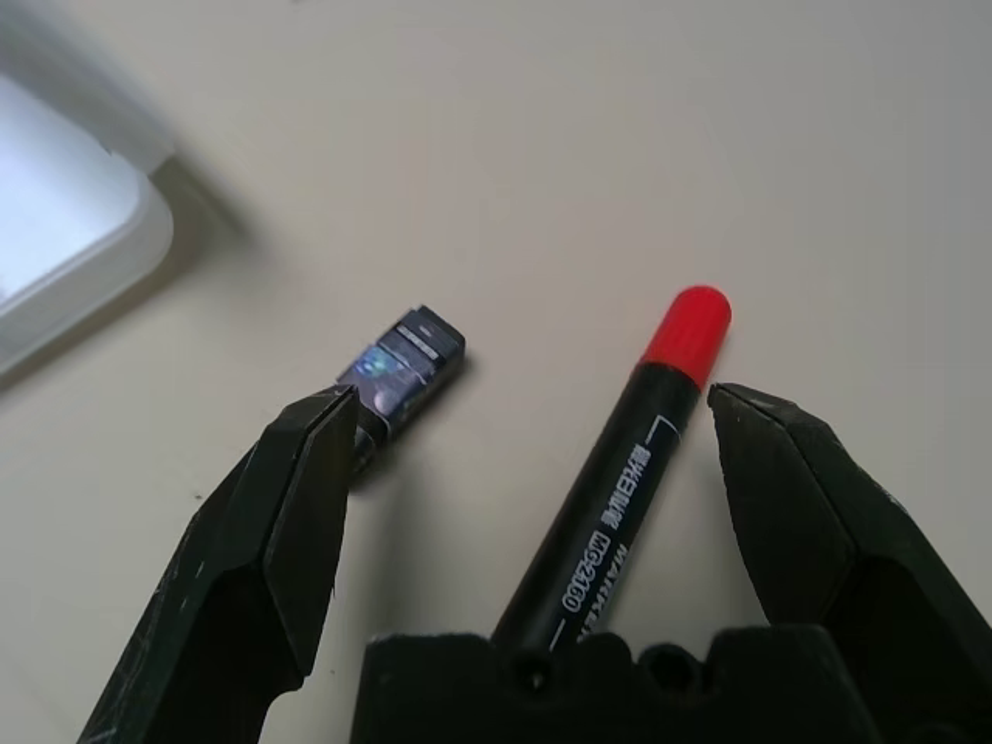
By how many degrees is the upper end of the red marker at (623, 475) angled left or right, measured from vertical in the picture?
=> 24 degrees right
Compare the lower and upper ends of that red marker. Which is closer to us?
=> lower
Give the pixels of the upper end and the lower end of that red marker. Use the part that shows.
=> (707, 287) and (535, 669)
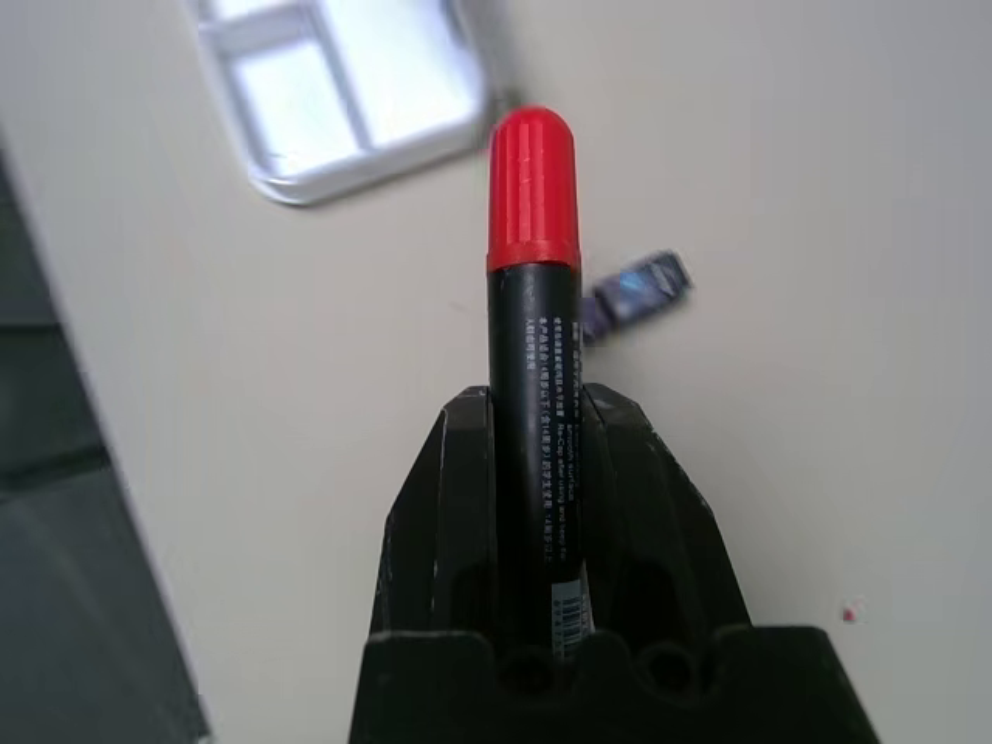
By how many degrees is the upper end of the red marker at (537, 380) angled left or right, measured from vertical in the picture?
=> 2 degrees left
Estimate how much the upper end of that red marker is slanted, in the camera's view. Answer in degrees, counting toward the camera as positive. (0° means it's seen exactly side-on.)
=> -6
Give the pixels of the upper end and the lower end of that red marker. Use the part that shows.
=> (526, 107) and (547, 656)
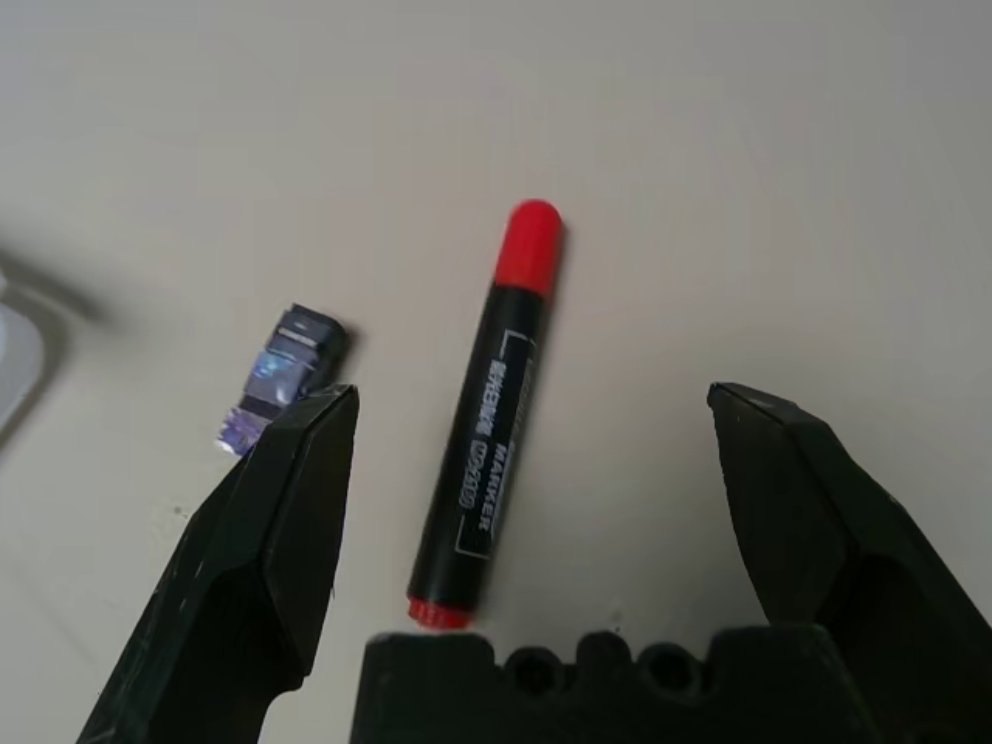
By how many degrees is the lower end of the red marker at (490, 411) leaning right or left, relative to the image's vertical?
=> 15 degrees left
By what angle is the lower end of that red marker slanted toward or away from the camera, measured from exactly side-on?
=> 14 degrees toward
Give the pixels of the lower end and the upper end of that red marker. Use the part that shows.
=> (434, 628) and (544, 202)
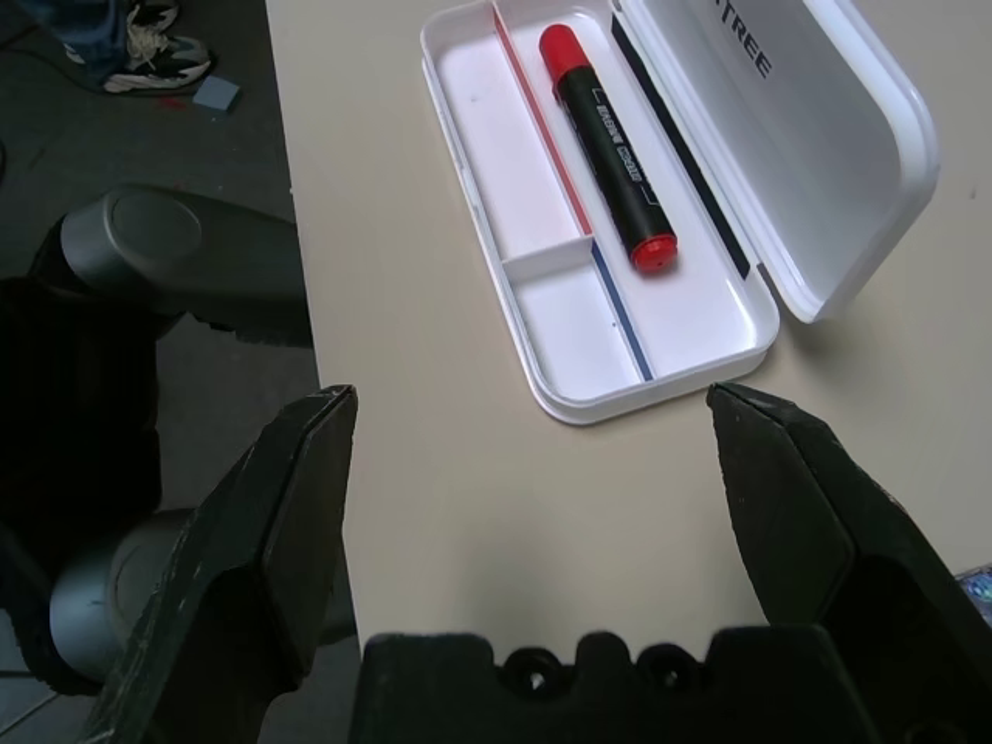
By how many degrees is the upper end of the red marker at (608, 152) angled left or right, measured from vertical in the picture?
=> 24 degrees left
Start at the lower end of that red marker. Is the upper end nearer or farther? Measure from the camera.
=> farther
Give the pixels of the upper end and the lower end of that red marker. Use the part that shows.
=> (552, 25) and (660, 269)
